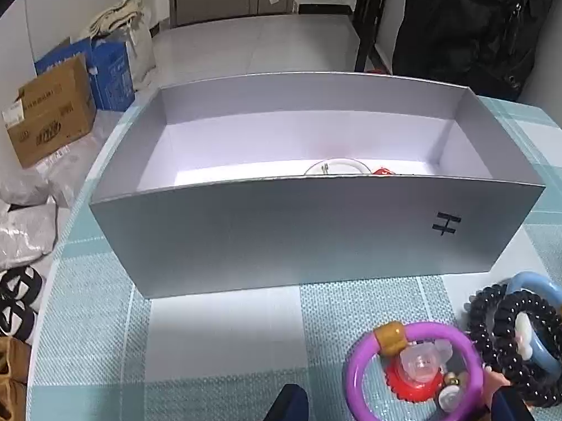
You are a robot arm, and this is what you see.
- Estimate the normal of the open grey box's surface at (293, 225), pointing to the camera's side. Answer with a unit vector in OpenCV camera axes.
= [0.02, 0.69, -0.72]
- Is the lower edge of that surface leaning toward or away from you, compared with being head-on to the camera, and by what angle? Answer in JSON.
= {"direction": "away", "degrees": 46}
